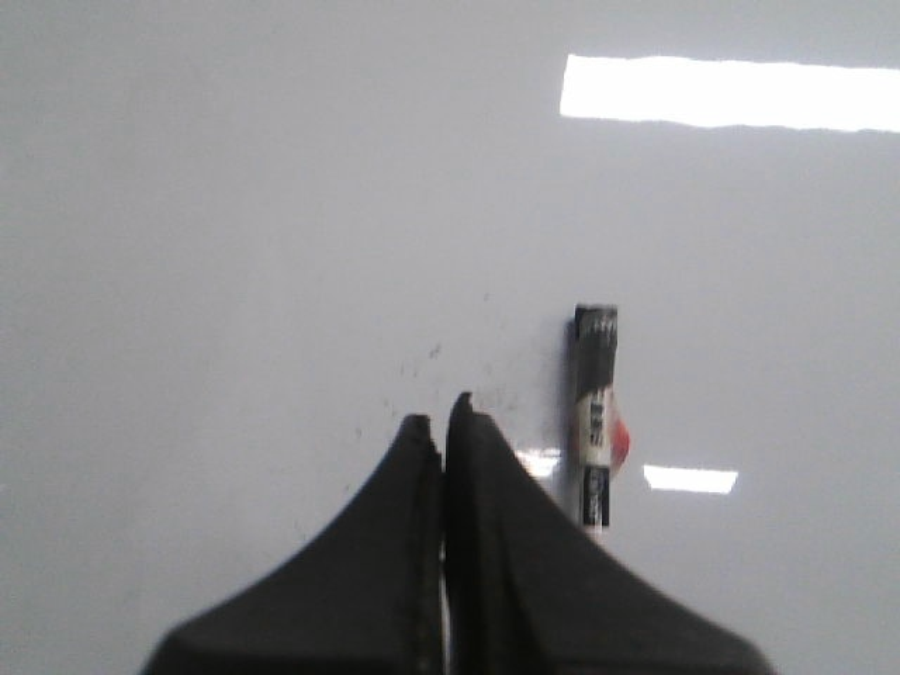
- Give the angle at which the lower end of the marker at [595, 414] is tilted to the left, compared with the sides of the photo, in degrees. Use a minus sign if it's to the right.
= -1
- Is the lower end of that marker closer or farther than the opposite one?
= Closer.
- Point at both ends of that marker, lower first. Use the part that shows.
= [597, 529] and [593, 305]
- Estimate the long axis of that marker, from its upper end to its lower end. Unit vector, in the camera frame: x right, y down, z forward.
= x=-0.05, y=0.96, z=-0.26
